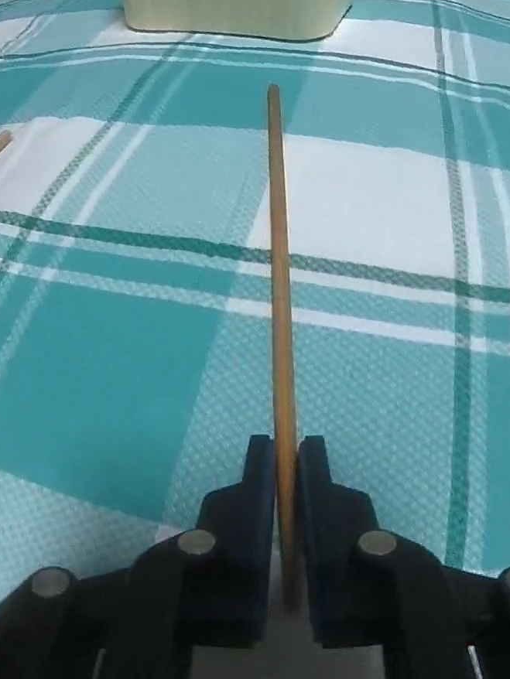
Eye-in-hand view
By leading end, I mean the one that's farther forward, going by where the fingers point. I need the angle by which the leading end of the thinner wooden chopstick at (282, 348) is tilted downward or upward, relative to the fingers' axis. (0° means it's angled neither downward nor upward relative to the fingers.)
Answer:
Upward by 39°
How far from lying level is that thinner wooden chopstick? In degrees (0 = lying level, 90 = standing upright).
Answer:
3°
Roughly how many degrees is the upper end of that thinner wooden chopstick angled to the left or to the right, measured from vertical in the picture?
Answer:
To the left by 2°
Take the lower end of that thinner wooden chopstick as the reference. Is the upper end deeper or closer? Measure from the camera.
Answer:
Deeper
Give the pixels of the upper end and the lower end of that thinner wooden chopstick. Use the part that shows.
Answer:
(273, 84) and (292, 611)
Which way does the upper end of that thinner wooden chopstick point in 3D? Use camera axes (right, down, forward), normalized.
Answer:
(0.00, -0.83, 0.56)
